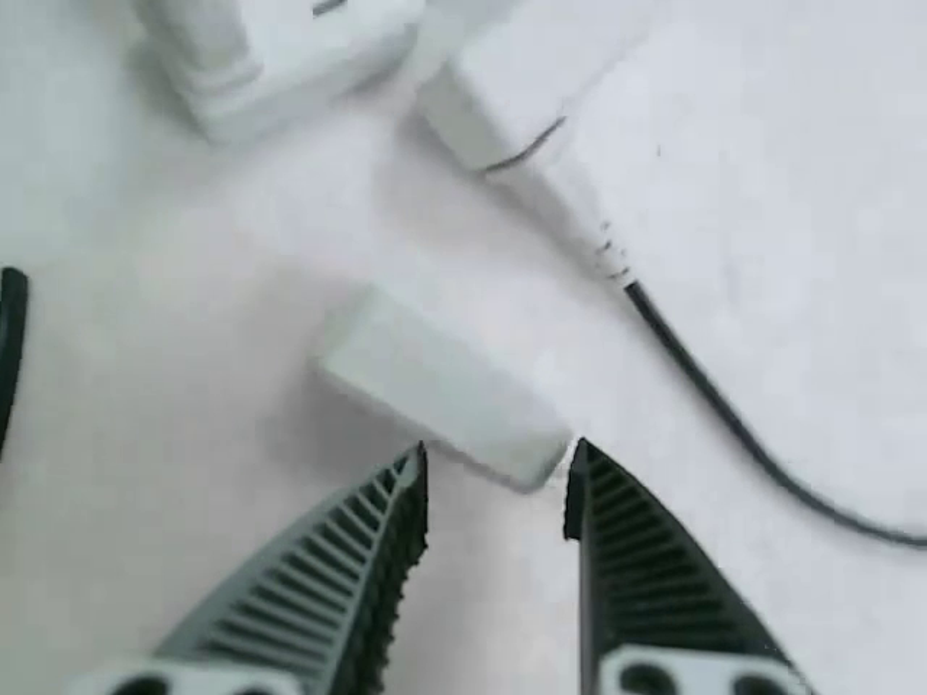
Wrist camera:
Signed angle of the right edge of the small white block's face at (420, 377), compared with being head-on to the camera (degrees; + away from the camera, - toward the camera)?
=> 4
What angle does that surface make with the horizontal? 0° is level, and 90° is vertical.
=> 8°.
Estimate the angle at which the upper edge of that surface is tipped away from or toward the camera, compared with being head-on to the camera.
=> Away by 3°.
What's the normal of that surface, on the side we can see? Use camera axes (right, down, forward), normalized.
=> [0.13, -0.10, -0.99]
